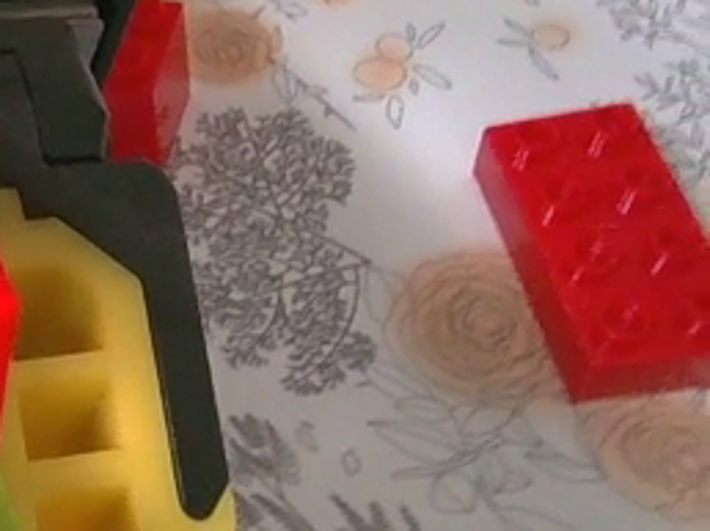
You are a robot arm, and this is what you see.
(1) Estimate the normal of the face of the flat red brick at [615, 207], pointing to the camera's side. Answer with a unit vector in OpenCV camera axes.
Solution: [0.04, -0.47, -0.88]
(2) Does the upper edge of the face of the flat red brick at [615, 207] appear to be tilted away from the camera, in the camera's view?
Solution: yes
